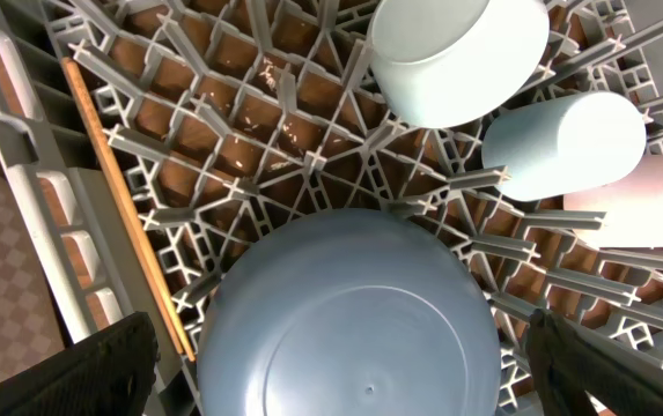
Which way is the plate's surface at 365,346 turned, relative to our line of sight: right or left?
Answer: Right
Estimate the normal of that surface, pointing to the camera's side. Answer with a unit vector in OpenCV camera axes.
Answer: x=0.12, y=-0.02, z=-0.99
